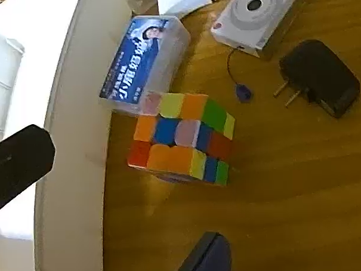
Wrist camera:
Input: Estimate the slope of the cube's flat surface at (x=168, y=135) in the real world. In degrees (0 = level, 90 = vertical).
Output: 1 degree
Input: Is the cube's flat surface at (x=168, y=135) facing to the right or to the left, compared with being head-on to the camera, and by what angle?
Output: 34 degrees left
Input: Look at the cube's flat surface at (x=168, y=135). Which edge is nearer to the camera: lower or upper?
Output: lower
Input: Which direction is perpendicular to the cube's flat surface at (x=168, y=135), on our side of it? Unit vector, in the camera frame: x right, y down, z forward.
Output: (-0.52, -0.28, -0.81)
